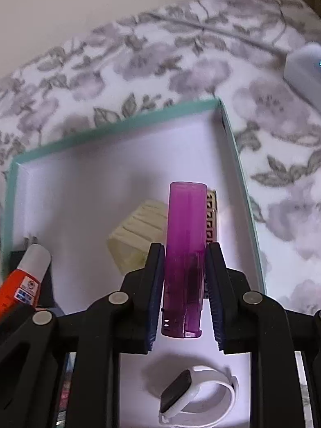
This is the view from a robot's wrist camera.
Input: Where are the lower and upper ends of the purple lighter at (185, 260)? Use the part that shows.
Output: (181, 337) and (189, 182)
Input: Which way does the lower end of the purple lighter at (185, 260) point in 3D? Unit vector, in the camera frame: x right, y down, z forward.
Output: [-0.07, 0.99, -0.13]
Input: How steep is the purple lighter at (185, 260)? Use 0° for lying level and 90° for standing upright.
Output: 5°
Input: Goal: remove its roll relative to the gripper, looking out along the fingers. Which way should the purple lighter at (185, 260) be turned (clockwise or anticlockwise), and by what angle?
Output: turn it anticlockwise by 3°
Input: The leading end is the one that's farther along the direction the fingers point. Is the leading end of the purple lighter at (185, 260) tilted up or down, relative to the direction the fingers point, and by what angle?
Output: up by 61°
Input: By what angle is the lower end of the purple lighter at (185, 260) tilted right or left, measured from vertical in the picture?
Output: left by 3°
